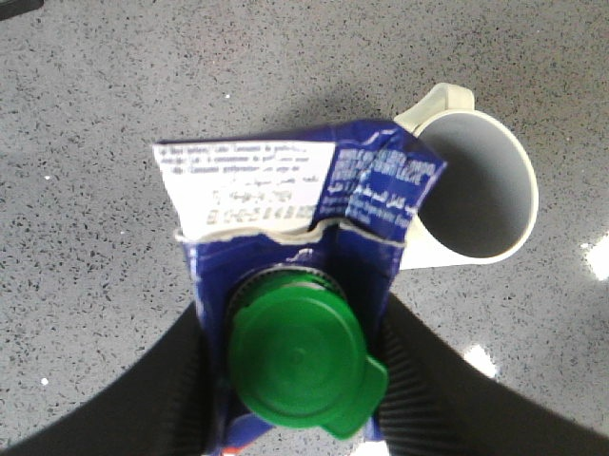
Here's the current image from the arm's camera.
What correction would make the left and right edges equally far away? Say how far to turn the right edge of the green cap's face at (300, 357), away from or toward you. Turn it 5 degrees toward me.
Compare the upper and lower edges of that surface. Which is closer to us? Upper.
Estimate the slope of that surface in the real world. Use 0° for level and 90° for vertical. 18 degrees.
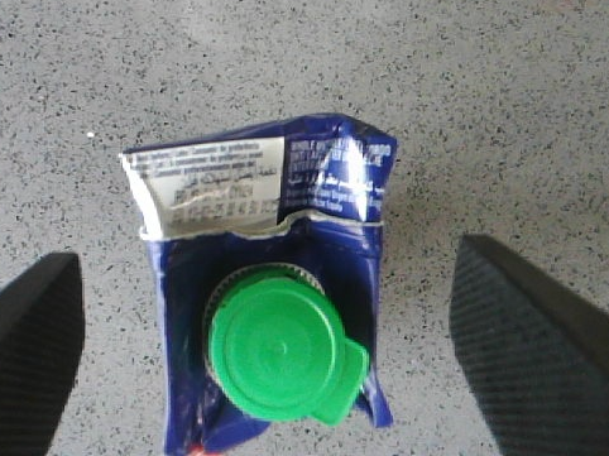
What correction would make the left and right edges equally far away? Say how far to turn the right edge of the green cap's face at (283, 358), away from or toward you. Turn it 6 degrees away from me.
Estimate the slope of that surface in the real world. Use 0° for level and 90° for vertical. 13 degrees.
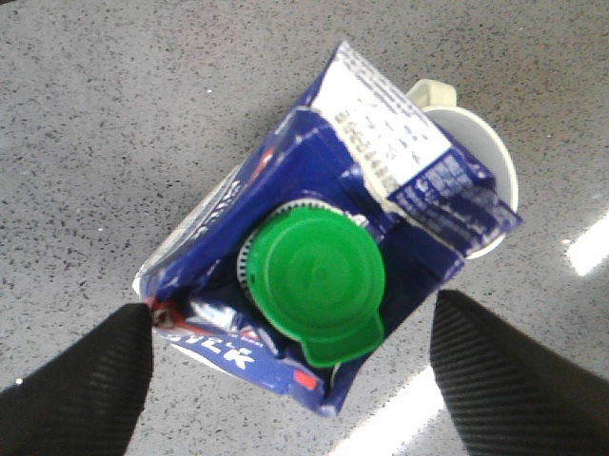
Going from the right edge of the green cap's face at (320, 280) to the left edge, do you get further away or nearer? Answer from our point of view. Nearer.
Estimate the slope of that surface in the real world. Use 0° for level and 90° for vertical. 4 degrees.
